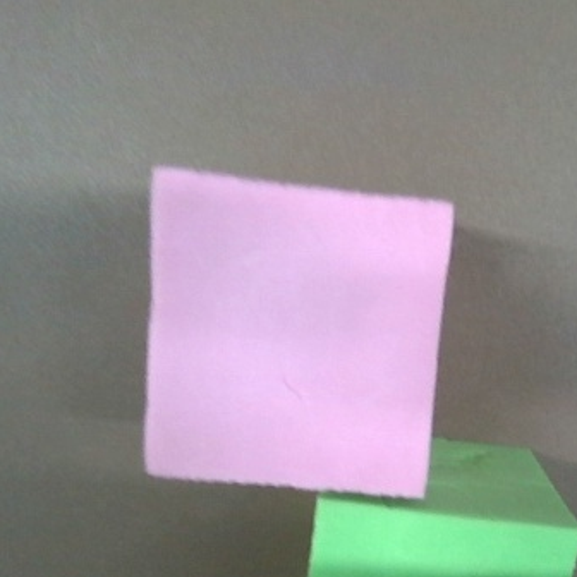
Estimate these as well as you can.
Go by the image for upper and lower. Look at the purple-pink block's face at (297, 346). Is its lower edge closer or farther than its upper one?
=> farther
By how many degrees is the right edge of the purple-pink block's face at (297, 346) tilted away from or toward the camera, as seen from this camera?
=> 7° toward
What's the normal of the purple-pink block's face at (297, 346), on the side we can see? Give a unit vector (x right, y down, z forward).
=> (-0.14, 0.07, -0.99)
